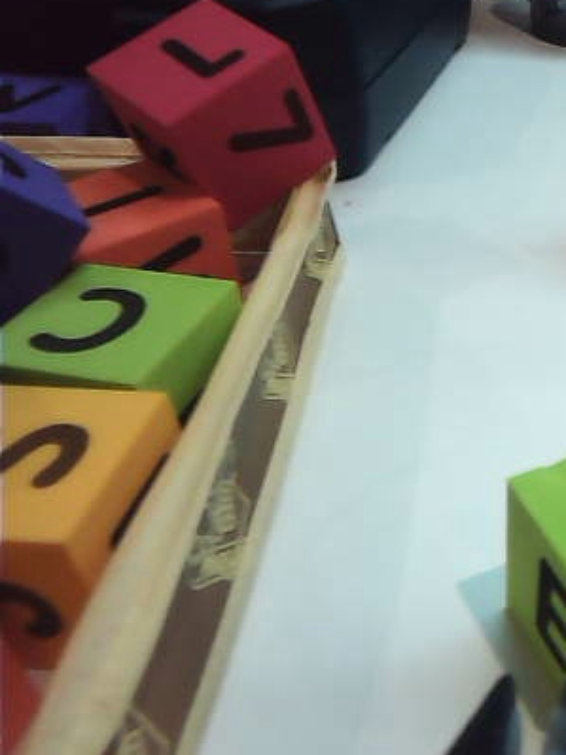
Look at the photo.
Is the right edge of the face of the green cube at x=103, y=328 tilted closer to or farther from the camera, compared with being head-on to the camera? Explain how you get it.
Normal (right, down, forward): x=-0.14, y=-0.76, z=-0.64
Result: closer
